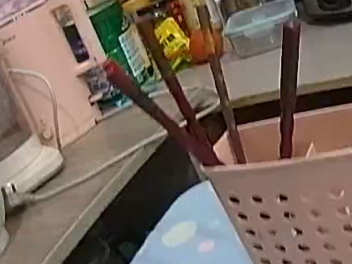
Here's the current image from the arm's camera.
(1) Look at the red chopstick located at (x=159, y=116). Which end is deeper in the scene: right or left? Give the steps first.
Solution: Ends: right (x=217, y=167); left (x=103, y=64)
Axis, left to right (right, down, forward): (0.68, 0.59, 0.43)
Result: right
